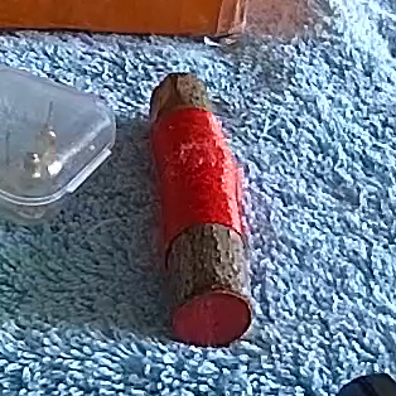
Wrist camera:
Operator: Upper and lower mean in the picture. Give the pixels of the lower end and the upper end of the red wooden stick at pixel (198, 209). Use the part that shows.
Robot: (215, 347) and (177, 72)
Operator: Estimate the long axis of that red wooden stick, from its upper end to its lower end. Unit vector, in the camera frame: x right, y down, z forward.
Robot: (0.10, 0.66, -0.75)
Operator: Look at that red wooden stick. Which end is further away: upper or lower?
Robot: Upper
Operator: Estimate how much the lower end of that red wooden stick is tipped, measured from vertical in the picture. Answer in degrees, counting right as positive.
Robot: 8
